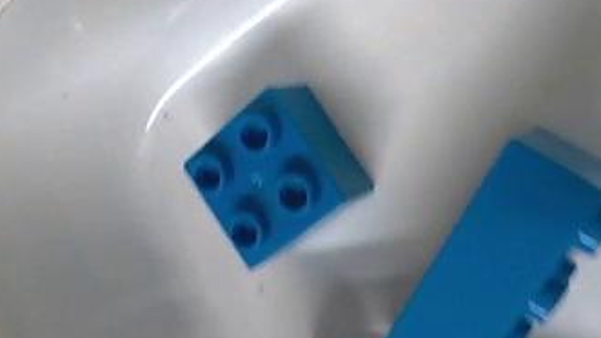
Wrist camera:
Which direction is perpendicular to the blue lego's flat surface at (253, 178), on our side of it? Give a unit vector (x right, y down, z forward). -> x=-0.34, y=0.10, z=-0.93
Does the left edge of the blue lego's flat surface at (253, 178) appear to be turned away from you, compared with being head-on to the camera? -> yep
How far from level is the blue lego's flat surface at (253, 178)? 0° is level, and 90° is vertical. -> 6 degrees
